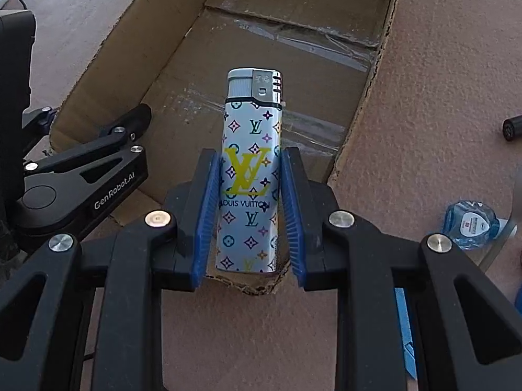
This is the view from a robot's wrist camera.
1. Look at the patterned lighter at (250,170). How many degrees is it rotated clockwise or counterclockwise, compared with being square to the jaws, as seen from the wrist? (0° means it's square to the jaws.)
clockwise by 4 degrees
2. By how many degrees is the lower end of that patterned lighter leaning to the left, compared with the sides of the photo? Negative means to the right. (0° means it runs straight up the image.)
3
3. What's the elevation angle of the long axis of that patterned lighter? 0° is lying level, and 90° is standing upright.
8 degrees
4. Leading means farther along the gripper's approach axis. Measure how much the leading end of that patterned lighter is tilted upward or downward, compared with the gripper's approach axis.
upward by 54 degrees
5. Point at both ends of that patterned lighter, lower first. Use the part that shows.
(244,272) and (255,68)
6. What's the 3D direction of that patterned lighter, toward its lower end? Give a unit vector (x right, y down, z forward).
x=-0.05, y=1.00, z=0.00
